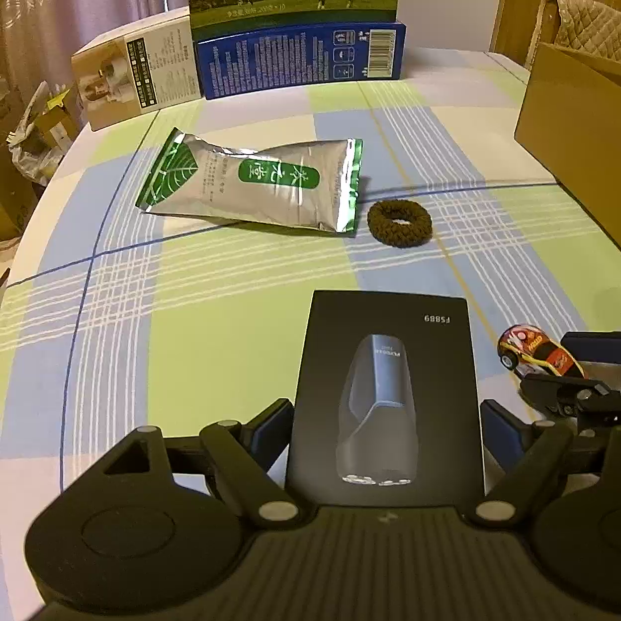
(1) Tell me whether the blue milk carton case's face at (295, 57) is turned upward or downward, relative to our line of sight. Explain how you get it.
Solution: Normal (right, down, forward): x=0.14, y=0.80, z=-0.58
Result: down
